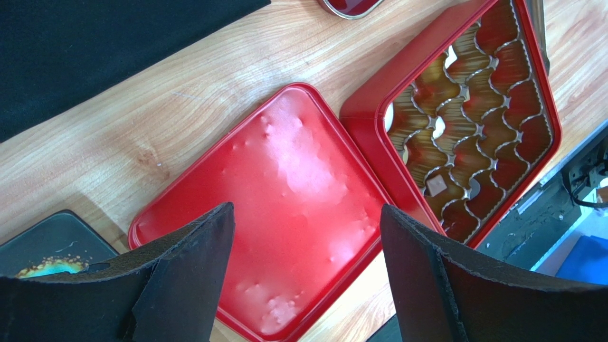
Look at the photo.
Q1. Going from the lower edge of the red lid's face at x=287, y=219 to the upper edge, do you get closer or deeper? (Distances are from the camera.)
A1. Closer.

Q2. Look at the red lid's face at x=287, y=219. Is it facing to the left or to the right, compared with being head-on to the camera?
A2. Right.

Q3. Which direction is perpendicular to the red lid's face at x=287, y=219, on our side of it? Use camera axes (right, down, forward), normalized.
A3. (0.40, 0.18, -0.90)

